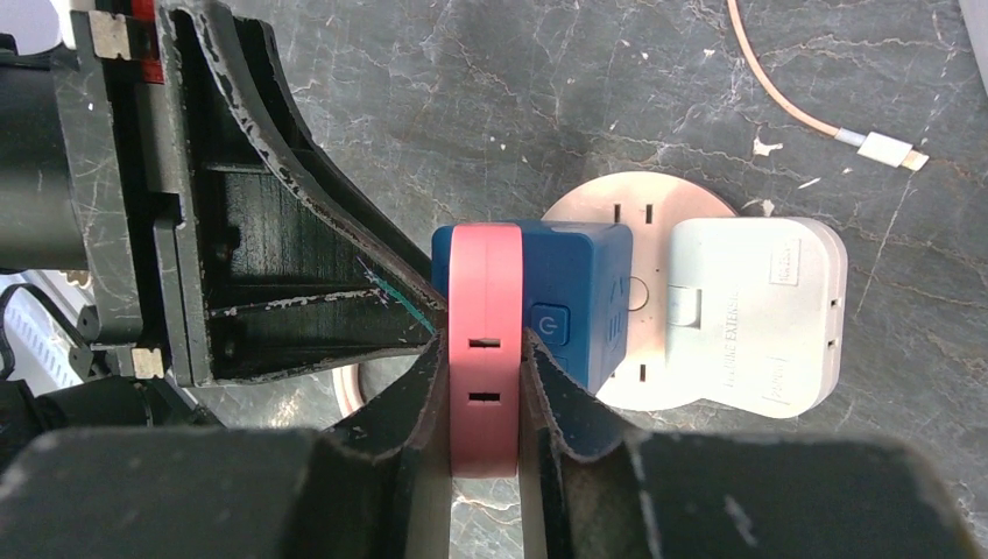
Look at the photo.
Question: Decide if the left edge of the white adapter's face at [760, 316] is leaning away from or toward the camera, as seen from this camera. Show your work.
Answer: Normal (right, down, forward): x=-0.79, y=0.03, z=-0.61
Result: Away

